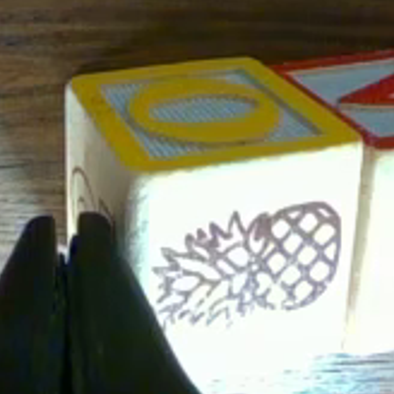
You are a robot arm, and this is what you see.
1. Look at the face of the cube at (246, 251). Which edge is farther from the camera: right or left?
Right.
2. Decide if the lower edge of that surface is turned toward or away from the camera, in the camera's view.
Away.
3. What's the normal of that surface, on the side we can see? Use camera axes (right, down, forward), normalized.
x=0.38, y=0.45, z=-0.81
